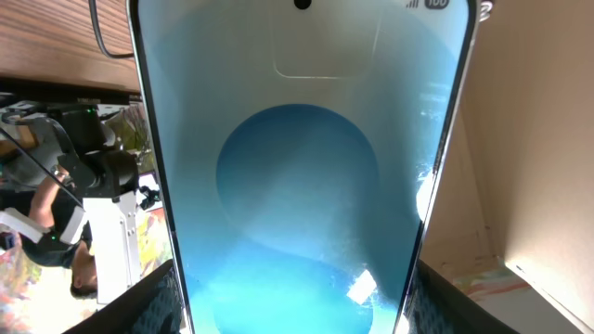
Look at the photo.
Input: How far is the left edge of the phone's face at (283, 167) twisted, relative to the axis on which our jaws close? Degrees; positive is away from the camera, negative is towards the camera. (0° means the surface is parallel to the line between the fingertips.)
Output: 0
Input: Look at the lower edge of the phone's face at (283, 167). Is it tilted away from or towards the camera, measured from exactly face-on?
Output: Away
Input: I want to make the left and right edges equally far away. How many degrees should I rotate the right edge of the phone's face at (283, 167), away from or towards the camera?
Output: Turn it 3° away from the camera
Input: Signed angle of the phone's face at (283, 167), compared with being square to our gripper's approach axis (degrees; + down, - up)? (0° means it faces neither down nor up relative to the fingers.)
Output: -1
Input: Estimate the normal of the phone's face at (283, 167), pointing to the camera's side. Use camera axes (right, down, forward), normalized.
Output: x=-0.01, y=0.41, z=-0.91
